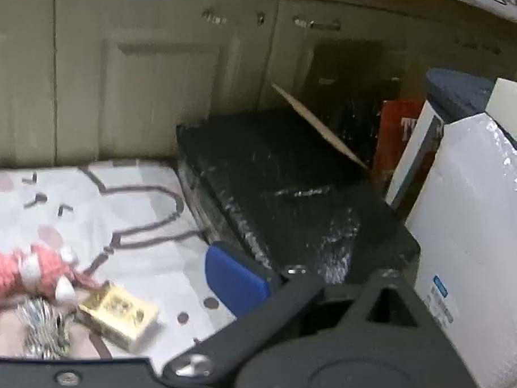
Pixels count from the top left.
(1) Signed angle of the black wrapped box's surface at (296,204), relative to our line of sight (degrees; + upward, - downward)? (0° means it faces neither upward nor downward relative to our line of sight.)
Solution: 47
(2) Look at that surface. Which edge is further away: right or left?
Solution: Right.
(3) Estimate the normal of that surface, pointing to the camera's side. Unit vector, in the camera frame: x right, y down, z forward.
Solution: [0.21, -0.73, -0.65]
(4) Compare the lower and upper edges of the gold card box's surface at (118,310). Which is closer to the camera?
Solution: Lower.
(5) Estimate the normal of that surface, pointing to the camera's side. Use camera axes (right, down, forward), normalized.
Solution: [0.24, -0.79, -0.57]
